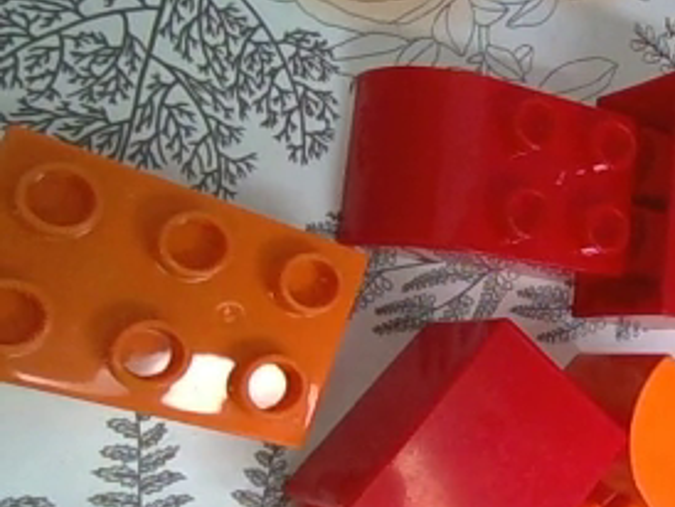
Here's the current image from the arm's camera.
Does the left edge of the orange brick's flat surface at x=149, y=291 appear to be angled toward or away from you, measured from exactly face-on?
Toward
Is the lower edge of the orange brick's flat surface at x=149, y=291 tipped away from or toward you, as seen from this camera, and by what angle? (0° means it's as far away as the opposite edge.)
Toward by 3 degrees
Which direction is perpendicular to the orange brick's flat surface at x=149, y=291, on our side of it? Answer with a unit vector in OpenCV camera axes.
x=0.32, y=-0.08, z=-0.94
